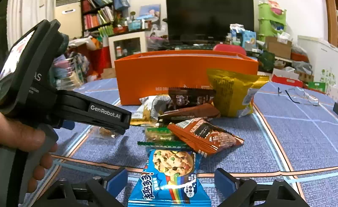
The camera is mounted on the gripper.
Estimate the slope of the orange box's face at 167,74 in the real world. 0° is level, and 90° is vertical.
90°
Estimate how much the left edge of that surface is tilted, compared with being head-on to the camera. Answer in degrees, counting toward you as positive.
-12
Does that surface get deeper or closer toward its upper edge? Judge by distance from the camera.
Closer
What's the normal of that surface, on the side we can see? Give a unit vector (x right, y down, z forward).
[-0.19, 0.38, -0.91]
